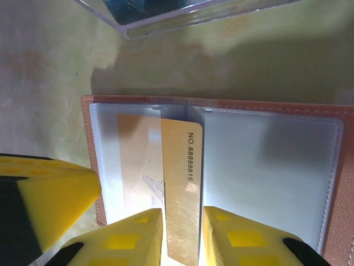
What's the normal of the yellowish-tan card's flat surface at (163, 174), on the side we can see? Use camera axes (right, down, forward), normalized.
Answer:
[-0.54, 0.24, -0.81]
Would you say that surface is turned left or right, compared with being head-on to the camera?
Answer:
left
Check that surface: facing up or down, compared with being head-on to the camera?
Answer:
down
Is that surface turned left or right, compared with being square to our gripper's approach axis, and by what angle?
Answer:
left by 32 deg
